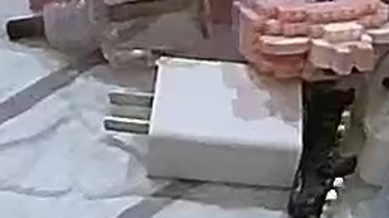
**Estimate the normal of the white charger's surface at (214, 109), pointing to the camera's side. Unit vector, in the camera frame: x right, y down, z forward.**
(0.07, -0.64, -0.77)

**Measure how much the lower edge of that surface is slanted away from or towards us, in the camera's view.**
towards us by 40 degrees

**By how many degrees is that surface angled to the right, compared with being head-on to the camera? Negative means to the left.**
6

